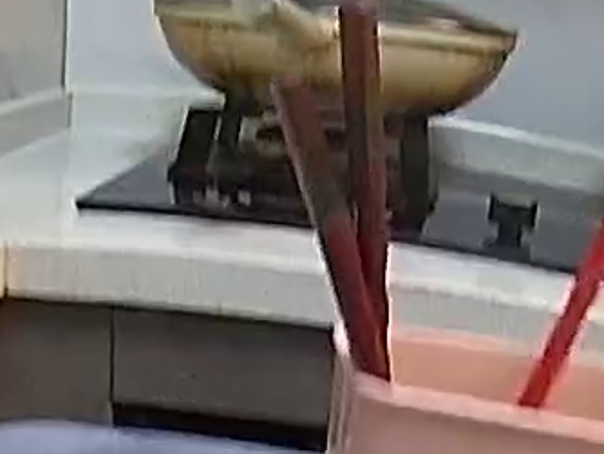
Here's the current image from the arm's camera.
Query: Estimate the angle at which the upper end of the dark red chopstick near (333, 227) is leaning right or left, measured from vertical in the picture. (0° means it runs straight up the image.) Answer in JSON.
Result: {"direction": "left", "degrees": 17}
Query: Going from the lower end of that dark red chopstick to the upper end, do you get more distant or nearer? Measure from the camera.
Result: Nearer.
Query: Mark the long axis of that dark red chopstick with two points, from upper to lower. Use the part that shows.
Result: (286, 76) and (377, 381)
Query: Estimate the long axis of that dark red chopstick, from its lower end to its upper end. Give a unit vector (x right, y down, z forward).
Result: (-0.27, -0.92, -0.28)
